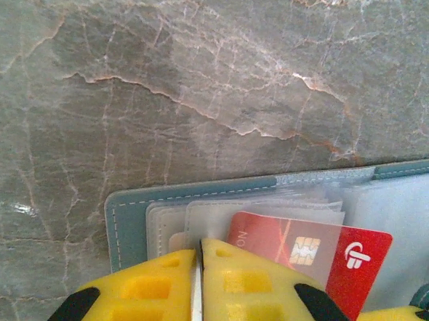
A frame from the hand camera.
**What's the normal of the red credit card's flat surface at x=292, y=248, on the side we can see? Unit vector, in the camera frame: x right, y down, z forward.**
[0.07, 0.27, -0.96]

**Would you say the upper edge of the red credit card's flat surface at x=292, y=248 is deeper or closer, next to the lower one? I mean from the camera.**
closer

